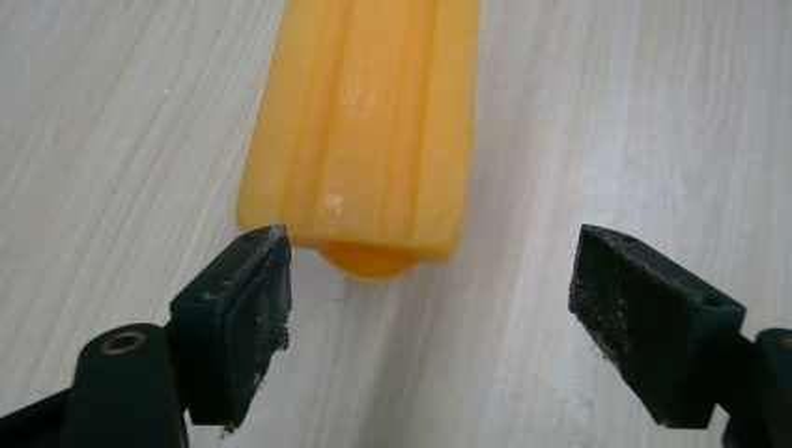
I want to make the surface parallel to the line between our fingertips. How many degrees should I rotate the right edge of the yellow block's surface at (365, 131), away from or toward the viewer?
turn it 3 degrees away from the viewer

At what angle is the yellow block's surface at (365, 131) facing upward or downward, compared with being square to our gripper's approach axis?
34 degrees up

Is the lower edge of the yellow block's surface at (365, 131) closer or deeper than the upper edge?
closer

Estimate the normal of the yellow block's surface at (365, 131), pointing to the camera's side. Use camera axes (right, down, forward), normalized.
(-0.06, -0.28, -0.96)

